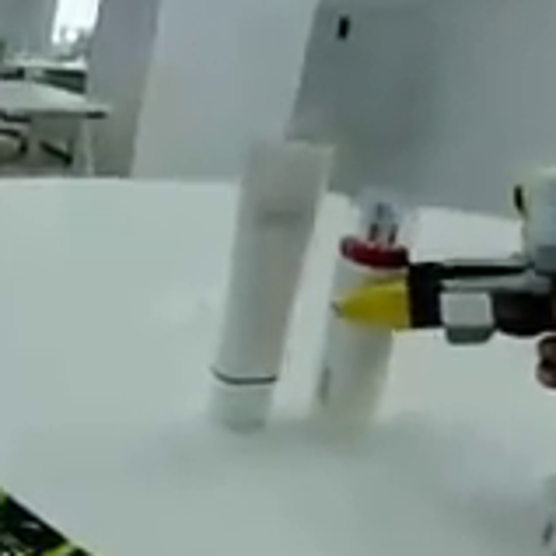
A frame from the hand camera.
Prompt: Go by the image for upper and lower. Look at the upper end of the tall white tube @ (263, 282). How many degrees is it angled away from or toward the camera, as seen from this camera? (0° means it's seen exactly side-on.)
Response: Toward by 14°

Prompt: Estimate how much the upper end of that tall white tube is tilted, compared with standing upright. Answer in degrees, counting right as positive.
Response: 0

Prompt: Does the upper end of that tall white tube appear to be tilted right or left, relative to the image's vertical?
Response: Right

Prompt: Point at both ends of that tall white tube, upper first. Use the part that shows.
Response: (294, 140) and (233, 426)

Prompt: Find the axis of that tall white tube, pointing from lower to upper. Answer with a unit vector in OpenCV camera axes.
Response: x=0.20, y=-0.95, z=-0.22

